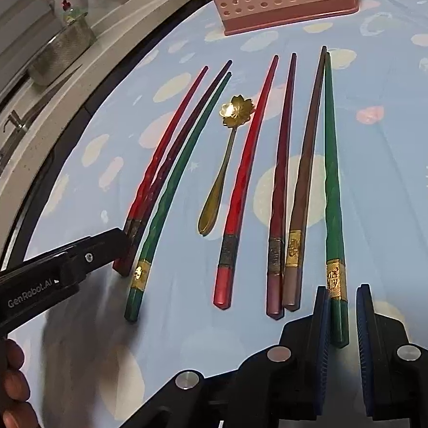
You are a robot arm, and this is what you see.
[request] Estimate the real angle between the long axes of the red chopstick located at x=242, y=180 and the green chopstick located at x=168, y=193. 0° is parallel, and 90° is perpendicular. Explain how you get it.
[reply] Ends: upper x=277, y=55; lower x=220, y=308
Axis, lower to upper (right, down, forward): (0.20, -0.84, 0.50)
Other ends: upper x=229, y=72; lower x=130, y=321
Other axis, lower to upper: (0.27, -0.85, 0.45)
Result: 5 degrees.
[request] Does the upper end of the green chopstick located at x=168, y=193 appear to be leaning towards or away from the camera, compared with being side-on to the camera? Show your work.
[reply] Ends: upper x=229, y=72; lower x=130, y=321
Axis, lower to upper (right, down, forward): (0.27, -0.85, 0.45)
Result: Away.
